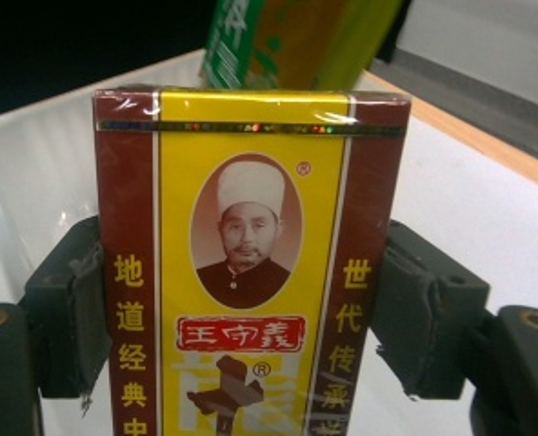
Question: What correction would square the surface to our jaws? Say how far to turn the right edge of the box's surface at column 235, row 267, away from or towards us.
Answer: 0 deg

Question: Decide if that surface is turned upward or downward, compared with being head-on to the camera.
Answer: down

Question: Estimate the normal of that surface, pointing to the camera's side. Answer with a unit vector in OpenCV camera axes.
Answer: x=0.17, y=0.28, z=-0.94

